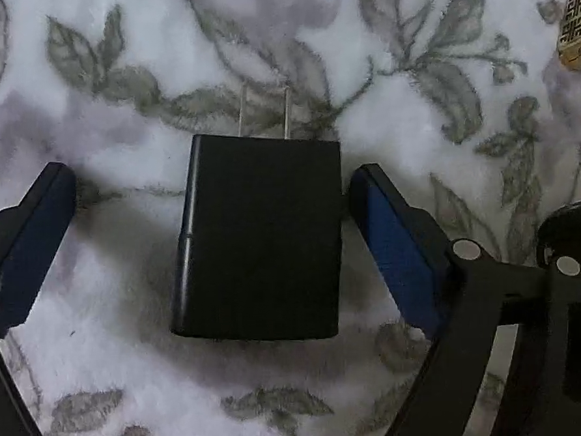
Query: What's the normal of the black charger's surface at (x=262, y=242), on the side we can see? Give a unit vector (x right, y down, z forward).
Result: x=0.19, y=0.01, z=-0.98
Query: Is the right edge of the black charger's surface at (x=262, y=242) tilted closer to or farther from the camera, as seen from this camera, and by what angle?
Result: Farther from the camera by 7°.
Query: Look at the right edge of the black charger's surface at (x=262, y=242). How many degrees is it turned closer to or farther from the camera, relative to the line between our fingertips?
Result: Closer to the camera by 1°.
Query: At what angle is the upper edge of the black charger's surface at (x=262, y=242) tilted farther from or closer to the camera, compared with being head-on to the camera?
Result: Closer to the camera by 4°.
